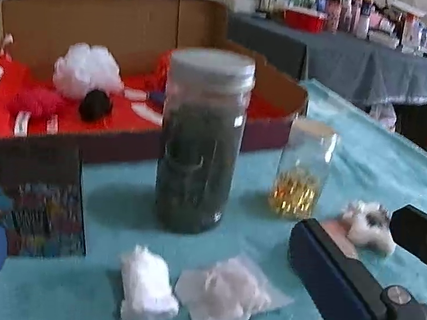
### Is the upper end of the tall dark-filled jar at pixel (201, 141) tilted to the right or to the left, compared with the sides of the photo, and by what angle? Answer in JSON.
{"direction": "right", "degrees": 8}

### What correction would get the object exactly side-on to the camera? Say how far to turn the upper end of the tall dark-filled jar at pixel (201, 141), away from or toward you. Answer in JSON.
{"turn": "away", "degrees": 27}

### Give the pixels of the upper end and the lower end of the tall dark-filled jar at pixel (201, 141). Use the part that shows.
(212, 47) and (186, 235)

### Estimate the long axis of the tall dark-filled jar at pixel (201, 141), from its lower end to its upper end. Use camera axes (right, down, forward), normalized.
x=0.14, y=-0.88, z=-0.46

